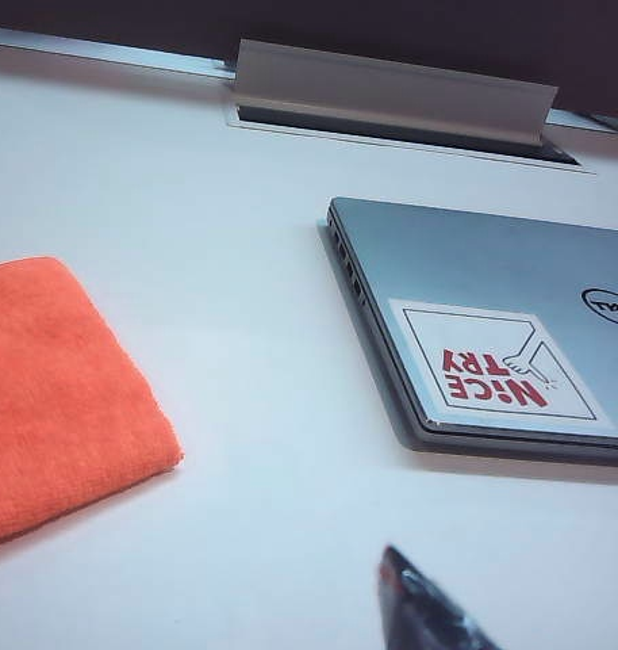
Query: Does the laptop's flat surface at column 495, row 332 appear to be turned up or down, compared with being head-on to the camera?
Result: Up
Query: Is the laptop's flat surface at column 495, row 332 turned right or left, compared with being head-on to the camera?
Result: Right
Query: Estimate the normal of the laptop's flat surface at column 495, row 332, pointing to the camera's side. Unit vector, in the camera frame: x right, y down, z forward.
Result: [0.25, -0.78, -0.57]
